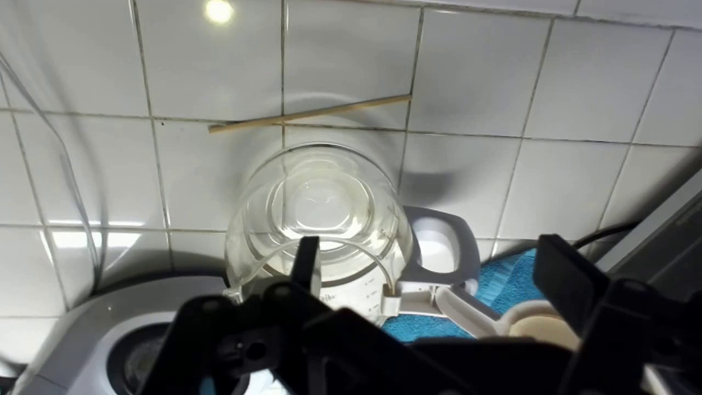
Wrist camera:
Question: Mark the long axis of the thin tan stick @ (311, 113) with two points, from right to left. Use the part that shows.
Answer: (411, 96) and (208, 130)

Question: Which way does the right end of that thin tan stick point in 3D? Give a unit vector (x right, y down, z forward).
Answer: x=0.99, y=-0.17, z=0.00

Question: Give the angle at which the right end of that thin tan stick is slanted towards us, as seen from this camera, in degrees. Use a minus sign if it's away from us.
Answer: 3

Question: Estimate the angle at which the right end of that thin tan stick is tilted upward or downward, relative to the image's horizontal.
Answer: up by 10°

